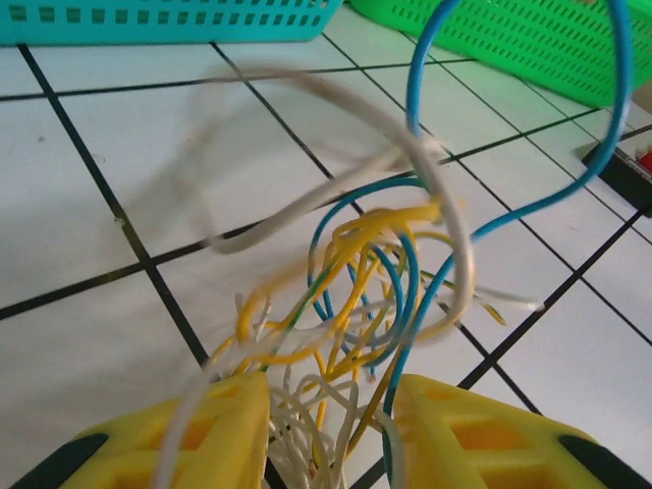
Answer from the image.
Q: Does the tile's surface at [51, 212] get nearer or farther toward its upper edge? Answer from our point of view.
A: farther
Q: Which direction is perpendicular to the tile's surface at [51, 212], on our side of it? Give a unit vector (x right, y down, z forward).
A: (0.33, -0.60, -0.73)
